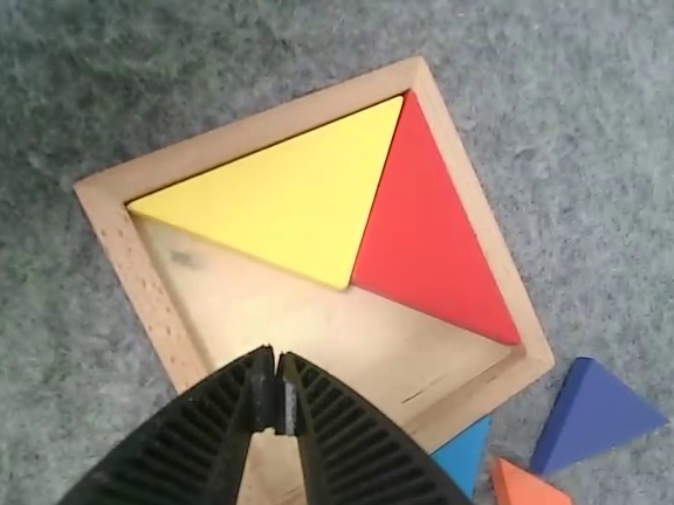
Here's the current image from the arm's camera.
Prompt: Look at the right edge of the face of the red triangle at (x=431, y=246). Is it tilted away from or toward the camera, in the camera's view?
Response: away

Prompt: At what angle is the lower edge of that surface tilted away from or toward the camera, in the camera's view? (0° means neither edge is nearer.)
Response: 12° toward

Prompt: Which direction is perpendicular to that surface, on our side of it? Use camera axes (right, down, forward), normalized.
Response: [0.40, -0.17, -0.90]

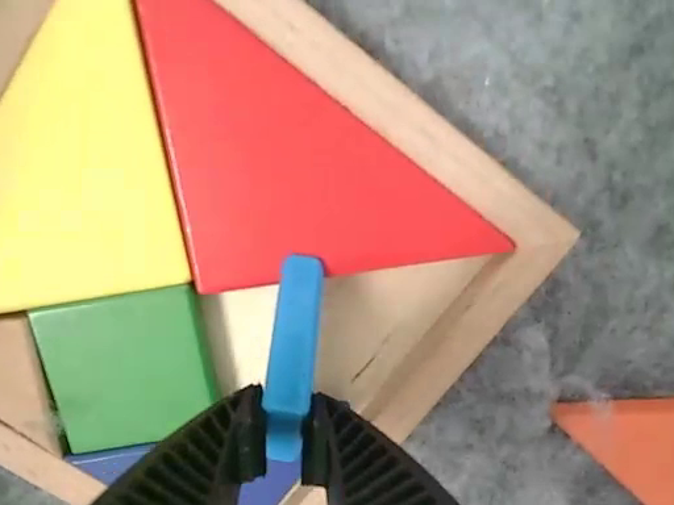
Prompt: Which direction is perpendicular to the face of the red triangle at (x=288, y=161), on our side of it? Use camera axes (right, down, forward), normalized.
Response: [0.04, 0.18, -0.98]

